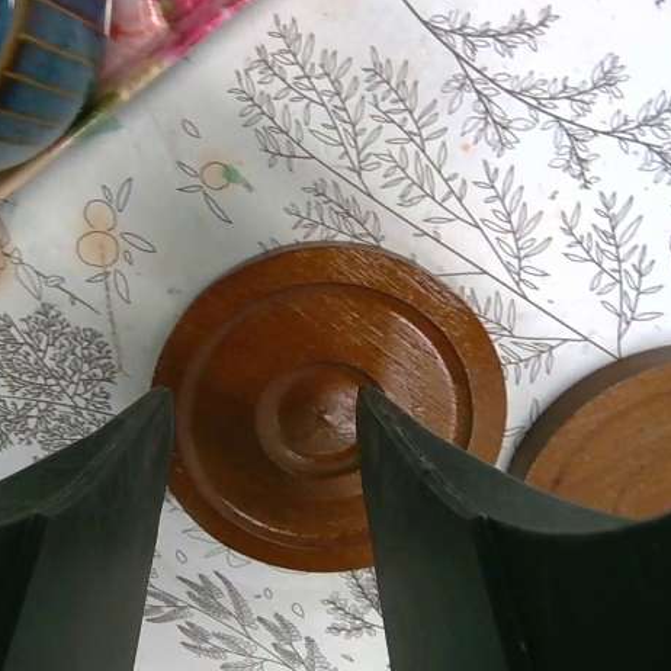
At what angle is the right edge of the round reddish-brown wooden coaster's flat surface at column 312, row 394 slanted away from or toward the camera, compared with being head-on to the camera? 2° away from the camera
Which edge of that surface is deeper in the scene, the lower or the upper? the lower edge
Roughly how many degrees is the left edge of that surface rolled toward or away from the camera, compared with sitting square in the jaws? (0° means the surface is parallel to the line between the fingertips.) 2° away from the camera
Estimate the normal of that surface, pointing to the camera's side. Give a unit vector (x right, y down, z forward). x=0.07, y=0.28, z=-0.96
